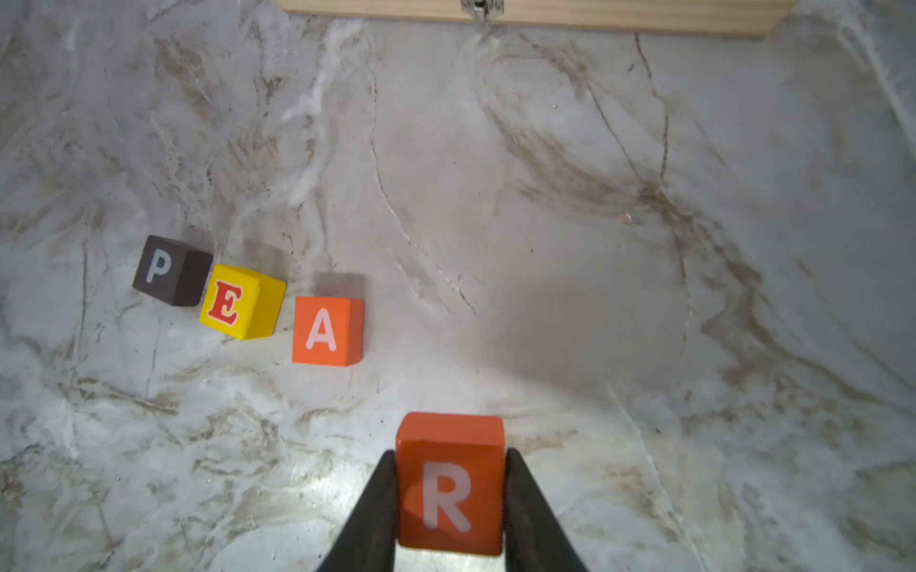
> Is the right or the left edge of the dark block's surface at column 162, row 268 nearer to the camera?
The right edge.
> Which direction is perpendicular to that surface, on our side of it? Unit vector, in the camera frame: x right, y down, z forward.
[-0.17, -0.08, -0.98]
